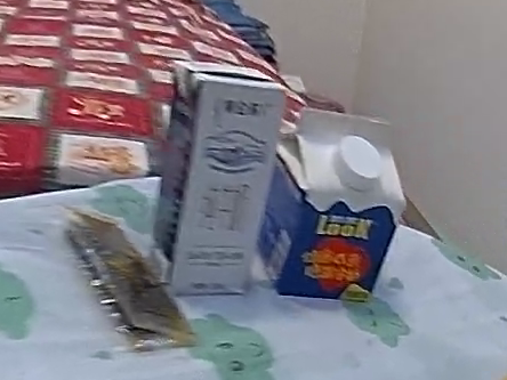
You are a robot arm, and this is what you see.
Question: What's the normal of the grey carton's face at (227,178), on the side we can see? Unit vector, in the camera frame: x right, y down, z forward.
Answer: x=0.43, y=0.40, z=-0.81

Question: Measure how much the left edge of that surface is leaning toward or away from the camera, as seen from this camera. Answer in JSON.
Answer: {"direction": "toward", "degrees": 26}

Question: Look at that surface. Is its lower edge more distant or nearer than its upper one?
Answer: More distant

